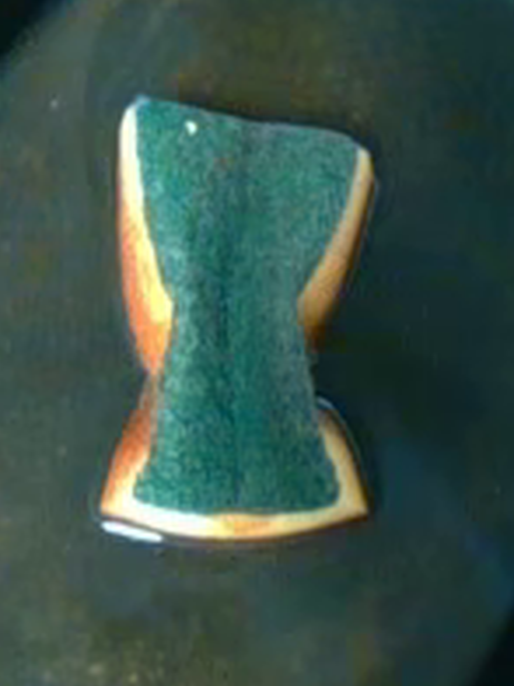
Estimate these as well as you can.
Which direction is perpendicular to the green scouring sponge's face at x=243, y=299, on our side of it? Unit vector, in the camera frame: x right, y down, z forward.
[0.05, -0.24, -0.97]
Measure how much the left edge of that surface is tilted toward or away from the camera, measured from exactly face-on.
2 degrees toward
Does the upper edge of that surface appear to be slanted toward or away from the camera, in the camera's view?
away
